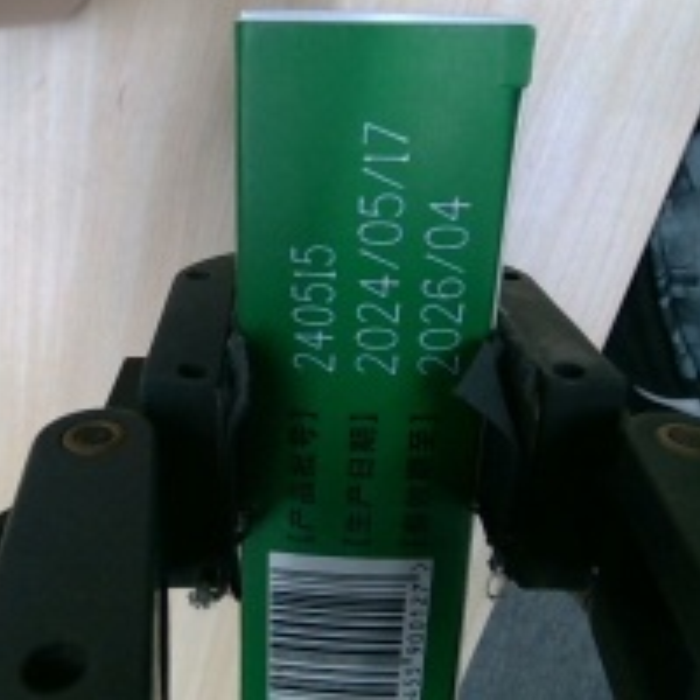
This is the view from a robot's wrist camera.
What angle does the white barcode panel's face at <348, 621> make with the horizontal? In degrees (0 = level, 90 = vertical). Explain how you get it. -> Normal (right, down, forward): (0.05, 0.34, -0.94)
Up: (0.01, 0.42, -0.91)
Result: 5°
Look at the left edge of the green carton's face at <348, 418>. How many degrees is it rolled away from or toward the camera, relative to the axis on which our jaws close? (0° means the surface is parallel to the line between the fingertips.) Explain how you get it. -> Normal (right, down, forward): (0.06, 0.34, -0.94)
Line between the fingertips: (1.00, 0.00, 0.09)
Result: 2° away
